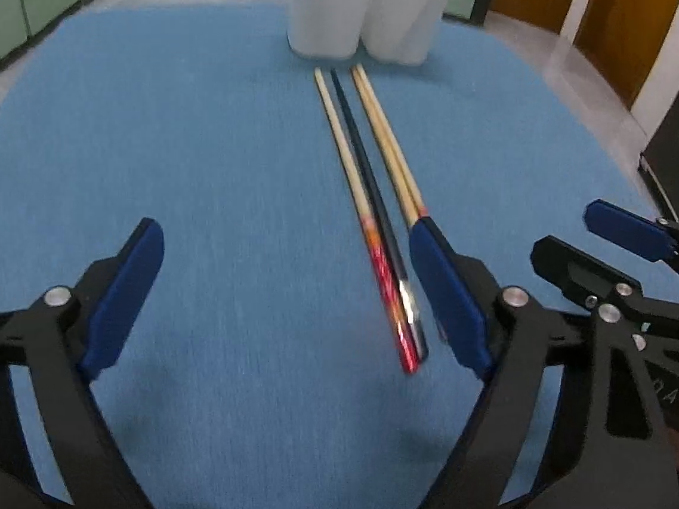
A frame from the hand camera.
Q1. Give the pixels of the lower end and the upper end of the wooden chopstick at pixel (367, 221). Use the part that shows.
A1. (412, 373) and (314, 69)

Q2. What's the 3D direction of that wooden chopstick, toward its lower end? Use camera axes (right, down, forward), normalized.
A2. x=0.22, y=0.86, z=-0.46

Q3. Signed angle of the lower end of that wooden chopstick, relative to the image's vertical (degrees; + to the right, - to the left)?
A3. 18

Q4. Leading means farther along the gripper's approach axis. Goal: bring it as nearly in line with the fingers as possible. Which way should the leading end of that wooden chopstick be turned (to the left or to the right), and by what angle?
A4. Turn it right by 8 degrees.

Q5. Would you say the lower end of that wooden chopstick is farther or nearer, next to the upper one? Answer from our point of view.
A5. Nearer.

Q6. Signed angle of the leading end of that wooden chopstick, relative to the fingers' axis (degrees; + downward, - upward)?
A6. -26

